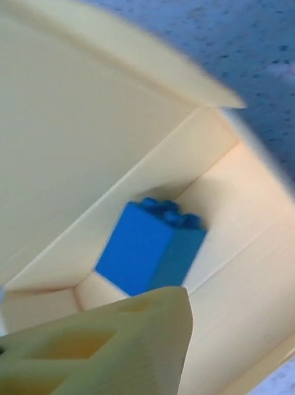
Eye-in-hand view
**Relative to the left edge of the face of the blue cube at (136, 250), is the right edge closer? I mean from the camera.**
yes

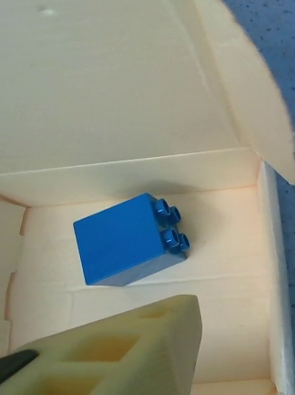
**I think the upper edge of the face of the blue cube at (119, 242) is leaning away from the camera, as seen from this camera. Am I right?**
yes

